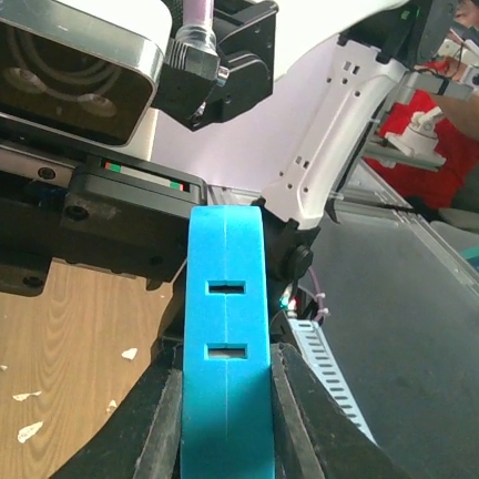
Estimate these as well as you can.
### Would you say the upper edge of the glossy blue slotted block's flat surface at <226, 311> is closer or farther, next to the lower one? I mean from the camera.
Farther.

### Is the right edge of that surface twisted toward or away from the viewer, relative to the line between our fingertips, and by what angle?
1 degree away.

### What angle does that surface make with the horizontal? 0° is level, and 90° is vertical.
32 degrees.

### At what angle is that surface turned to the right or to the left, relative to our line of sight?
1 degree right.

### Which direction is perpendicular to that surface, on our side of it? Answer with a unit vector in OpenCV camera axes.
(0.04, -0.48, -0.87)

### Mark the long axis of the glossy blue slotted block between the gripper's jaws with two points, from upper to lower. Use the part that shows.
<224, 206> and <228, 478>

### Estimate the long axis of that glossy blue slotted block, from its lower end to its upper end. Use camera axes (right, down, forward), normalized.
(-0.03, -0.88, 0.47)

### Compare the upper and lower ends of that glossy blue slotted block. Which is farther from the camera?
Upper.

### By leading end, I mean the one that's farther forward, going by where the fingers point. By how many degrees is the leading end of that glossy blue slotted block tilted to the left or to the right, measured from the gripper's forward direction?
0 degrees.

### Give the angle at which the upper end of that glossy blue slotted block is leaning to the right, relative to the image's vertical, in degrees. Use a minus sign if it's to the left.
-1

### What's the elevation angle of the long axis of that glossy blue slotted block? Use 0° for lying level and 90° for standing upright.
26 degrees.

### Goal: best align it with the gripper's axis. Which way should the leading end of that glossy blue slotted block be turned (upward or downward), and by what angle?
Turn it 34 degrees down.

